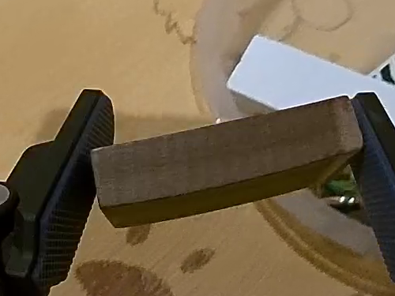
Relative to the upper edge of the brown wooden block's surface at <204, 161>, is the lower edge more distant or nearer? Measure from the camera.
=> Nearer.
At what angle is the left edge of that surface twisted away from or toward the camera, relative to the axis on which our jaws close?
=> Toward the camera by 3°.
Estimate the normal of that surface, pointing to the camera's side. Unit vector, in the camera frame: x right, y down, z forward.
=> (0.02, -0.29, -0.96)
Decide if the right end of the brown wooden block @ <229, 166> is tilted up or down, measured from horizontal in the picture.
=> Up.
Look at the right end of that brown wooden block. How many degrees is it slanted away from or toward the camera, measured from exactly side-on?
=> Away from the camera by 9°.
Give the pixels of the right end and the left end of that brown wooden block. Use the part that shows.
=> <359, 128> and <96, 194>
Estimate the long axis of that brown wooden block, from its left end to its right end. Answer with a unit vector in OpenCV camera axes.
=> (0.97, -0.23, 0.09)
